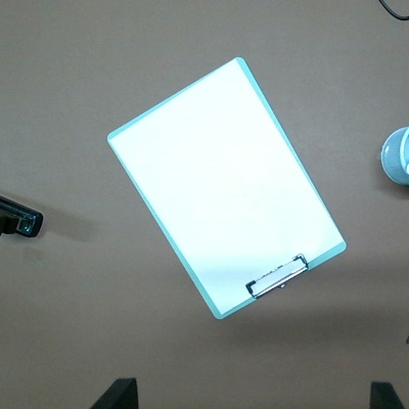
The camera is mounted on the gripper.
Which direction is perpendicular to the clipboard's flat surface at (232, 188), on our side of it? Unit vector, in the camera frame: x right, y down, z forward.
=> [-0.19, 0.02, -0.98]
